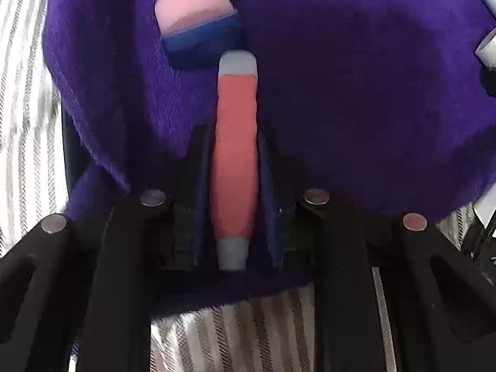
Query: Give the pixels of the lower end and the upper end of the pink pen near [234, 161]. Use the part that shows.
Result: [233, 271] and [236, 50]
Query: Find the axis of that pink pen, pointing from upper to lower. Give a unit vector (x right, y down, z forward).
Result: (0.01, 0.95, -0.31)
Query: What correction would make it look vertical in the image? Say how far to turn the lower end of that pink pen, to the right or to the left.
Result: turn it 1 deg right
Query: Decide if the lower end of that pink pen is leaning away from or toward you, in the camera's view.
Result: toward
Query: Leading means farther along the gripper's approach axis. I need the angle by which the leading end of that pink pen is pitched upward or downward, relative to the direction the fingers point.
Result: 33 deg up
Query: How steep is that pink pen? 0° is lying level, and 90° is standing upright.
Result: 13 deg
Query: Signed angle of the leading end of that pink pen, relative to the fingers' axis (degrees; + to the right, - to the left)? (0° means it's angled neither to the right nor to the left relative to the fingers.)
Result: 2
